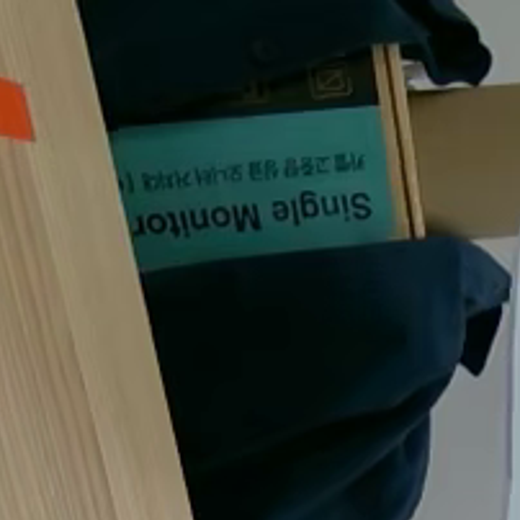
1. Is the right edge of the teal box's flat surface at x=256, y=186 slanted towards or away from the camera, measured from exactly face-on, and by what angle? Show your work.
Normal (right, down, forward): [-0.12, 0.00, -0.99]
Result: towards by 7 deg
